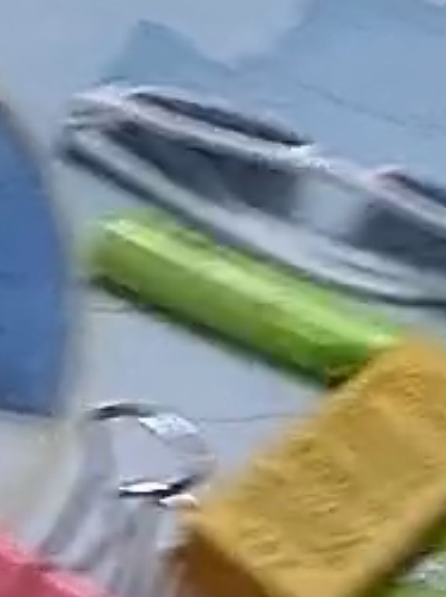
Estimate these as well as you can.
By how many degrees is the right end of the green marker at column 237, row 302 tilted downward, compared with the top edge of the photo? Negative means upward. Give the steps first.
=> Ends: right column 390, row 368; left column 85, row 234
Result: 24
